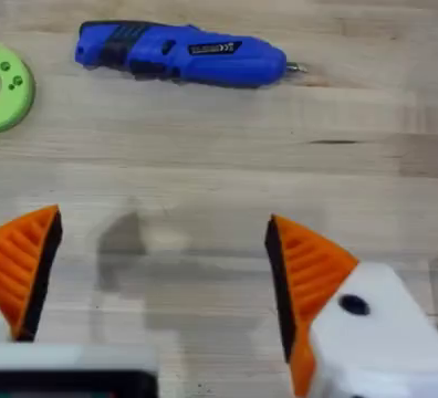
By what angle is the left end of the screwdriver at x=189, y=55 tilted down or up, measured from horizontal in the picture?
Up by 8 degrees
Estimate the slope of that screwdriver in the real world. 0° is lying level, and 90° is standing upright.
3 degrees
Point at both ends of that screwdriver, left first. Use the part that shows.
x=76, y=39 and x=305, y=72
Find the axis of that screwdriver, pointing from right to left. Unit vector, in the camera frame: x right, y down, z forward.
[-0.98, -0.16, -0.13]
